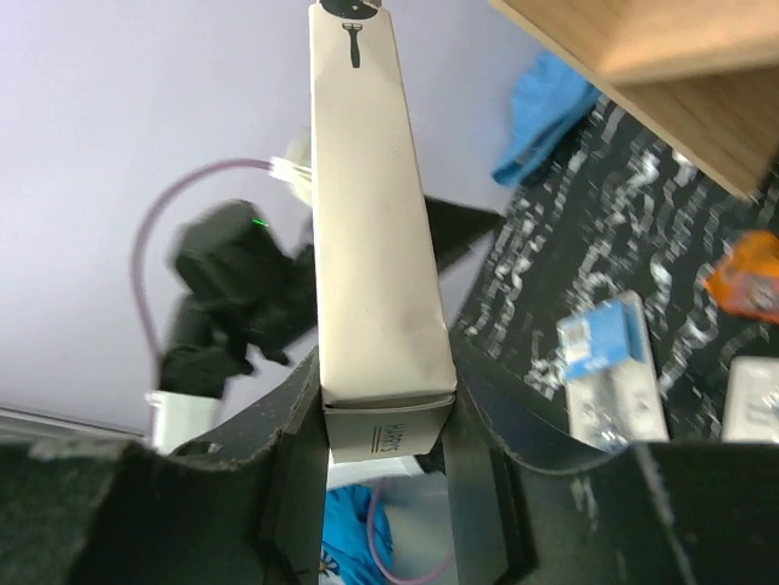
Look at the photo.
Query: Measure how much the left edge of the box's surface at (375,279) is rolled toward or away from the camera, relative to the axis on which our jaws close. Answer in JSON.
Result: {"direction": "toward", "degrees": 6}
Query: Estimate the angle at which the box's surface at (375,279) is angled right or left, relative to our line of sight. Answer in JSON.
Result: {"direction": "right", "degrees": 4}
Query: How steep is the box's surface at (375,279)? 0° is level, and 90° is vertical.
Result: 64 deg
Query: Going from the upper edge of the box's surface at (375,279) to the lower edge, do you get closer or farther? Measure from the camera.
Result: closer
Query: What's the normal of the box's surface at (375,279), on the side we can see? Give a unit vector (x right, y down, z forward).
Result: (0.09, -0.48, -0.87)
